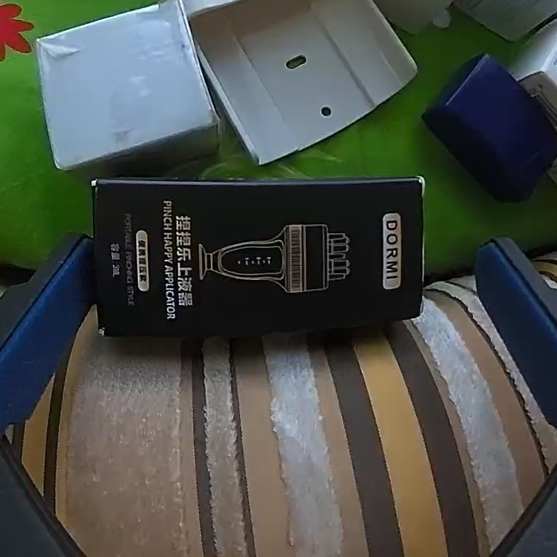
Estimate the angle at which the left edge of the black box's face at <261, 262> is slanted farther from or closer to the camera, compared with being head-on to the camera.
8 deg closer
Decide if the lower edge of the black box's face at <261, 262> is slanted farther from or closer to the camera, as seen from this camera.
farther
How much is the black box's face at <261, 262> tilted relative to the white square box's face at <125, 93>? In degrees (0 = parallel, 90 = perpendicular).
10 deg
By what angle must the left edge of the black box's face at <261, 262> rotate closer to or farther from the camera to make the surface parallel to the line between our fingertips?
turn it 10 deg farther from the camera
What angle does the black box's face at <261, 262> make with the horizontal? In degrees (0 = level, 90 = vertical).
10 deg
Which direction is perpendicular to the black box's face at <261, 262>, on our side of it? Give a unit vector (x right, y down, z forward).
[0.17, 0.22, -0.96]
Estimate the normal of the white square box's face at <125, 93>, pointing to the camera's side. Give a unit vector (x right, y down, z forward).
[0.14, 0.04, -0.99]
